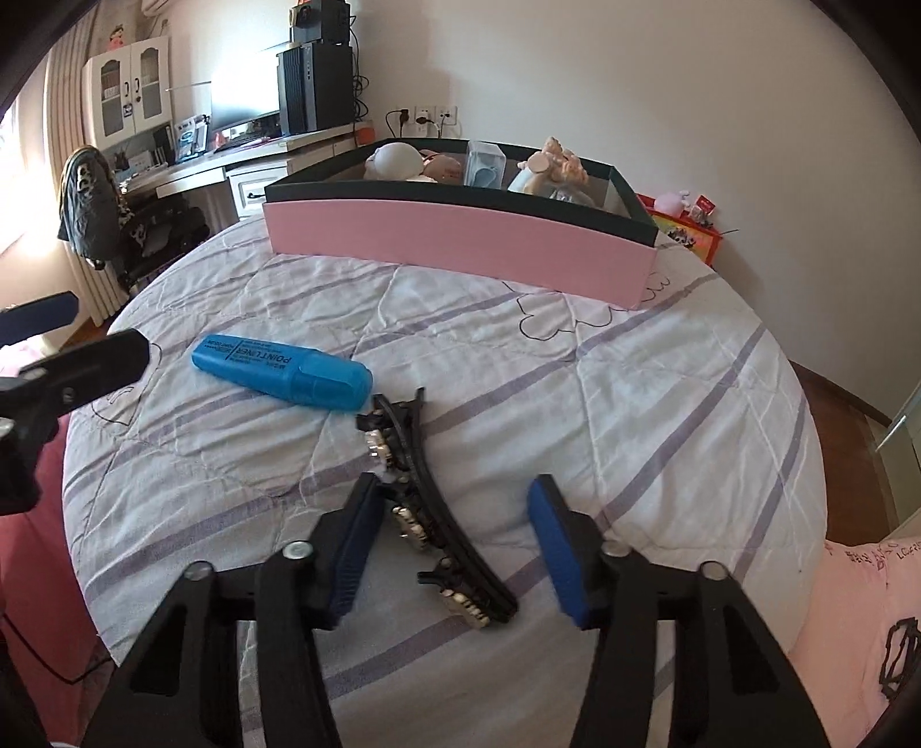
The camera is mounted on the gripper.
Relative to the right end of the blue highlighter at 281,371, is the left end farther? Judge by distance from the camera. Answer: yep
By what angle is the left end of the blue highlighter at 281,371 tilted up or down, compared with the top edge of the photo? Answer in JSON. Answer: {"direction": "up", "degrees": 16}
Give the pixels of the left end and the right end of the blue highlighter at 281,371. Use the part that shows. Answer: 193,346 and 369,396
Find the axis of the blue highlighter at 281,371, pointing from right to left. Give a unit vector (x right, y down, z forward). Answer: (-0.96, -0.23, 0.15)
